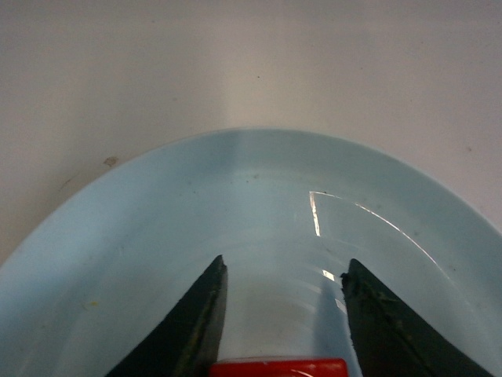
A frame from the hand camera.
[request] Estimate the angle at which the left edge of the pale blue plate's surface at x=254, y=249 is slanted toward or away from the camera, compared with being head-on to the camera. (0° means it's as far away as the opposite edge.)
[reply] toward the camera by 1 degree
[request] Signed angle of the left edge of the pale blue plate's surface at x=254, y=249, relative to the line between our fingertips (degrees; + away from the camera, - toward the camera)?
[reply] -2
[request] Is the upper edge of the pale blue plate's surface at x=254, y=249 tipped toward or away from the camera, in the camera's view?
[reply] away from the camera
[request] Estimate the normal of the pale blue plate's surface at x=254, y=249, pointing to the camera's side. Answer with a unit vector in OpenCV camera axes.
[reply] [0.00, -0.48, -0.88]
